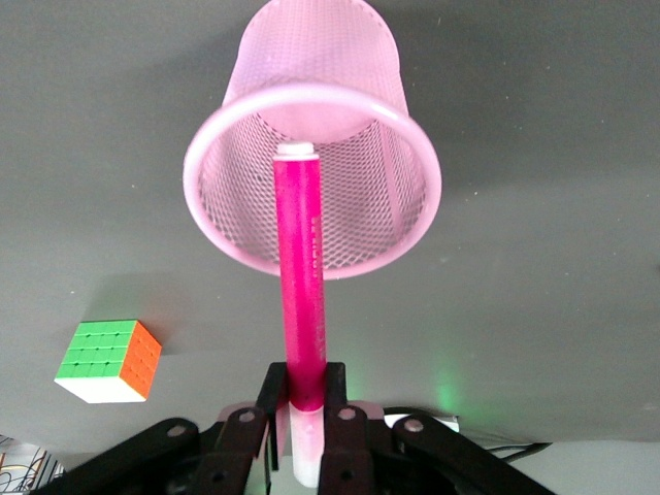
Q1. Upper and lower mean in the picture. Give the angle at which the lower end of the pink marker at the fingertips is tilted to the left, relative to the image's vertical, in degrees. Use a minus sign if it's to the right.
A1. -2

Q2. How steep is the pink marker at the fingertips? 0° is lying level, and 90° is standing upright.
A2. 30 degrees.

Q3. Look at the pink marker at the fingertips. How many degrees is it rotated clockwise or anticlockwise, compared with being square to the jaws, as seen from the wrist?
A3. 0 degrees.

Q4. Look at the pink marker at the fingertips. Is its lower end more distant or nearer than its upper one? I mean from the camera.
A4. More distant.

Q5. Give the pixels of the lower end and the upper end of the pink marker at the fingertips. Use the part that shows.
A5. (310, 486) and (296, 141)

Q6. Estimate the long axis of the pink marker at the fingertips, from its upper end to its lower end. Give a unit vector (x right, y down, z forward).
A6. x=0.01, y=0.95, z=0.32

